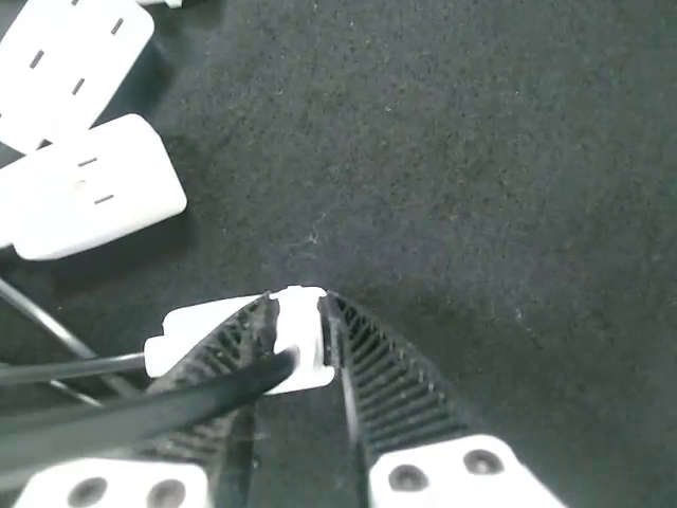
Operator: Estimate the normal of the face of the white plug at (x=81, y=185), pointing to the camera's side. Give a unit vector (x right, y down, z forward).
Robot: (0.07, 0.01, -1.00)
